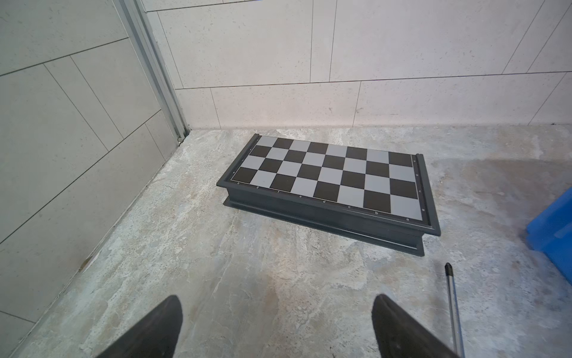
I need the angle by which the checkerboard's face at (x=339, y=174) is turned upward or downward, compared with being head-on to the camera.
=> upward by 49 degrees
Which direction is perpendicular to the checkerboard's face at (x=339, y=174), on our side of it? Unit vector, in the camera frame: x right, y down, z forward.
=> (-0.07, -0.74, -0.67)
